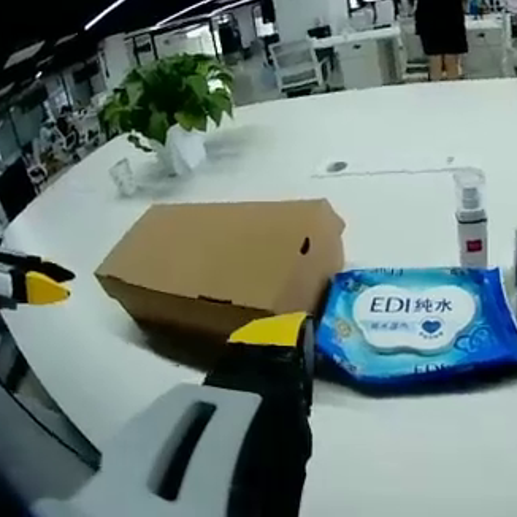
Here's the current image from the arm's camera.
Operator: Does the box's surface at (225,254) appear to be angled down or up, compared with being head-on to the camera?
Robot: Up.
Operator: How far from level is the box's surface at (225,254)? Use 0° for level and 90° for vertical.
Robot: 1 deg.
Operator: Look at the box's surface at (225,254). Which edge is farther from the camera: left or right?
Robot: Left.
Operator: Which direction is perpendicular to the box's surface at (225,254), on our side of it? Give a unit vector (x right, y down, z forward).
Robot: (-0.37, -0.72, -0.59)
